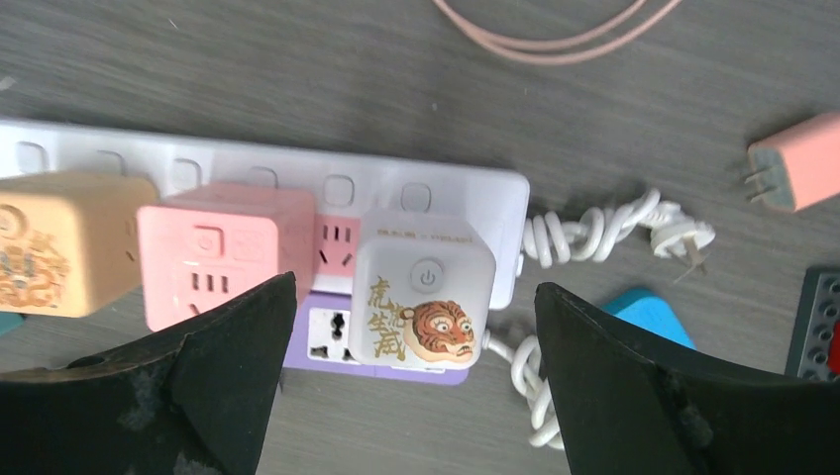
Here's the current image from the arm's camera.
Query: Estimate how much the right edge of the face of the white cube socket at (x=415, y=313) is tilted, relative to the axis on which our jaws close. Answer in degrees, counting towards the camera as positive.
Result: -3
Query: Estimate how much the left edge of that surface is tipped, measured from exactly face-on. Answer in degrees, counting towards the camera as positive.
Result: 3
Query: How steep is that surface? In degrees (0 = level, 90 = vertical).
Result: 4 degrees
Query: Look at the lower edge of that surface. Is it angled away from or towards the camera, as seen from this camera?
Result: away
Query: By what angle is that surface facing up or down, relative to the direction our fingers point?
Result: 38 degrees up
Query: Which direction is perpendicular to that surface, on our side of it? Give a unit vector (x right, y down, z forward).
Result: (0.05, 0.22, -0.97)
